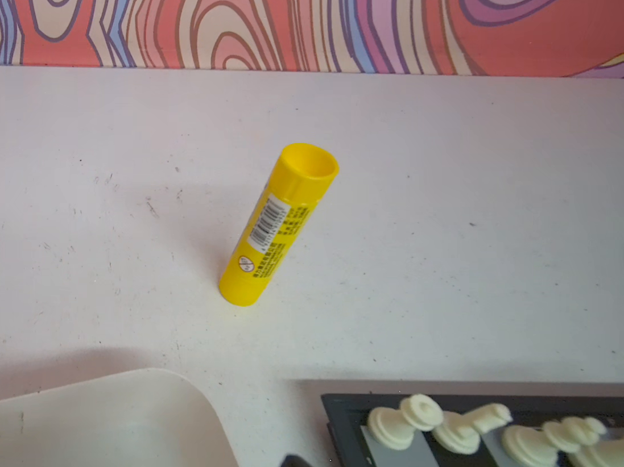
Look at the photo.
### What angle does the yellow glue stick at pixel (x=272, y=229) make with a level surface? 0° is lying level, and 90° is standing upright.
88°.

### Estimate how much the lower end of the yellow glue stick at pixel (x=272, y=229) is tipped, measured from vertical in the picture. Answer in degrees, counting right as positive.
-28

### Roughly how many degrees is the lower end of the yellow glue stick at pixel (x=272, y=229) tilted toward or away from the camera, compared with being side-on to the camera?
40° away.

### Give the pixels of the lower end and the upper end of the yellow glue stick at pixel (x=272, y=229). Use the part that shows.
(x=232, y=303) and (x=316, y=146)

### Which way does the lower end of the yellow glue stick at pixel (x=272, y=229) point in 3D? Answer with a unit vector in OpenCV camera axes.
[-0.41, 0.69, 0.59]

